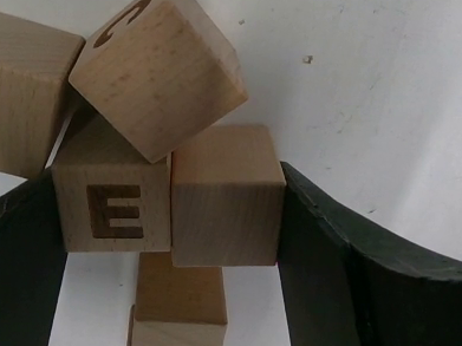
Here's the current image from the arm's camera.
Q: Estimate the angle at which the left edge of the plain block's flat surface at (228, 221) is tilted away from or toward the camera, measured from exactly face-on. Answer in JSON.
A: {"direction": "toward", "degrees": 7}
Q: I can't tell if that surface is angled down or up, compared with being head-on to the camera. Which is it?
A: down
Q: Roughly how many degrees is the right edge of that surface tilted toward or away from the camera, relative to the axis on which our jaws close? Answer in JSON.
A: {"direction": "away", "degrees": 2}
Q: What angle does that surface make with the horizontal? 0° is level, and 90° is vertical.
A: 3°
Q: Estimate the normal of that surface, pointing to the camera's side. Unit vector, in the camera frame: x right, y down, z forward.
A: [0.11, 0.55, -0.83]
